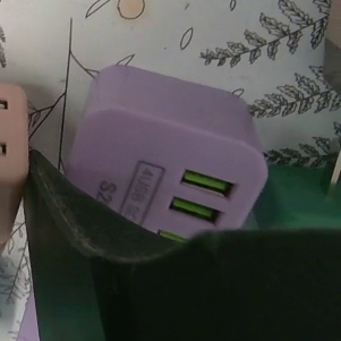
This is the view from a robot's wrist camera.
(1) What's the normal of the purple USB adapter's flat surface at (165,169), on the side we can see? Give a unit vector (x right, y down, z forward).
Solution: (0.00, 0.52, -0.86)
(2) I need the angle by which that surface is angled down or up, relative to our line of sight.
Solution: down by 31°
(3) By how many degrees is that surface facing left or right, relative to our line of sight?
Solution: left by 1°
